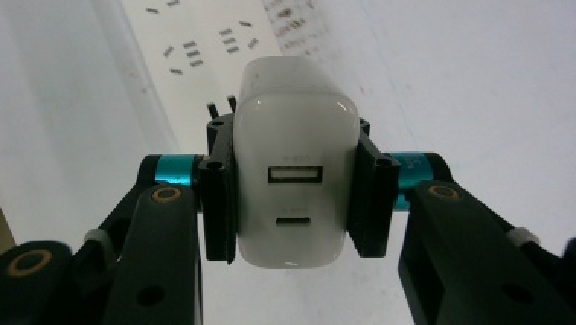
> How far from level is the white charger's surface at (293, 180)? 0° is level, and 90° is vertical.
20 degrees
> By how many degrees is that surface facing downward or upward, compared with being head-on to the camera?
26 degrees down
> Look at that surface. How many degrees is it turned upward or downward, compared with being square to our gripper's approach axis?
1 degree down
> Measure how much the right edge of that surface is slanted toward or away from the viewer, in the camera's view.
8 degrees away
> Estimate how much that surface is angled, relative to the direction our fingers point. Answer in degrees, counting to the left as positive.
-1
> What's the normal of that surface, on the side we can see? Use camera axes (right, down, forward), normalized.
x=0.12, y=0.39, z=-0.91
